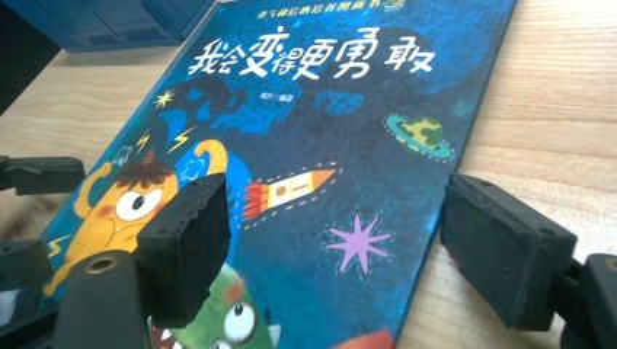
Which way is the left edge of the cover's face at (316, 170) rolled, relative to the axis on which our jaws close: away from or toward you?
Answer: away
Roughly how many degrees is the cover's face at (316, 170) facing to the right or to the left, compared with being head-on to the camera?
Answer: 27 degrees left
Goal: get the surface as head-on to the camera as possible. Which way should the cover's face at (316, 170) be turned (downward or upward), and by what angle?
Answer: turn it 32 degrees down
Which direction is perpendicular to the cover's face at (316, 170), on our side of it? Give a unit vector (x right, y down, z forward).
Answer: [-0.42, -0.48, -0.77]
